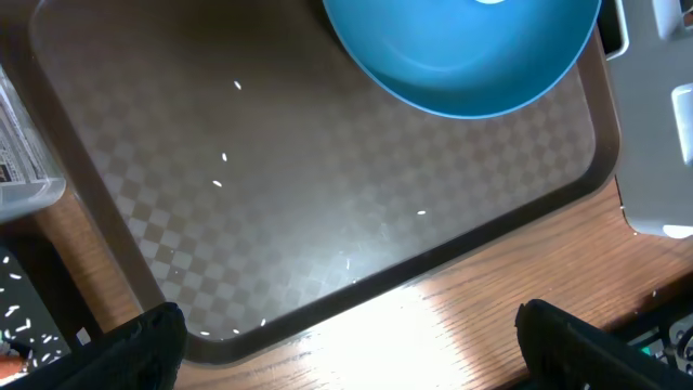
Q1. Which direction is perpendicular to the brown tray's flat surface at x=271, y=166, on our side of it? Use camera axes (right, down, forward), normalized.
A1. [0.16, 0.12, -0.98]

